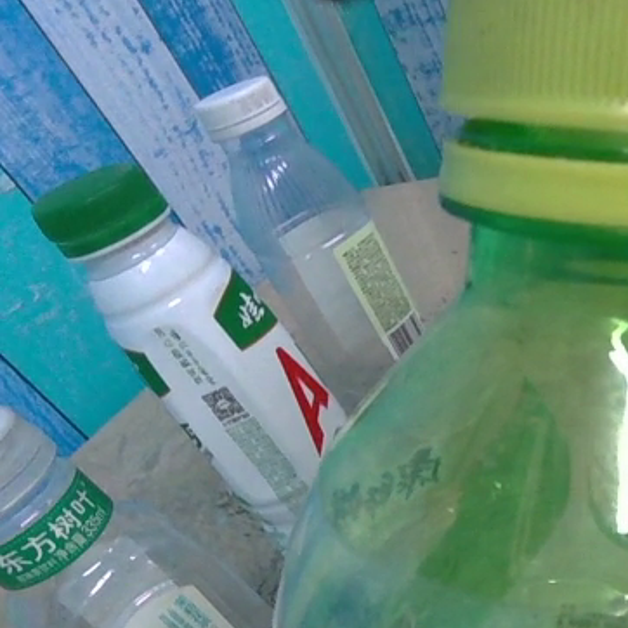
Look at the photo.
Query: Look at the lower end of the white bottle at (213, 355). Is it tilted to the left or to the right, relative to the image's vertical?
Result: right
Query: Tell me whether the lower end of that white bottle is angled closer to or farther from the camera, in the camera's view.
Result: farther
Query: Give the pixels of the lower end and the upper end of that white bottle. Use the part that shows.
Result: (326, 510) and (83, 176)
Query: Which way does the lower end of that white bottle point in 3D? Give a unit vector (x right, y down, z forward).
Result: [0.48, 0.83, 0.27]
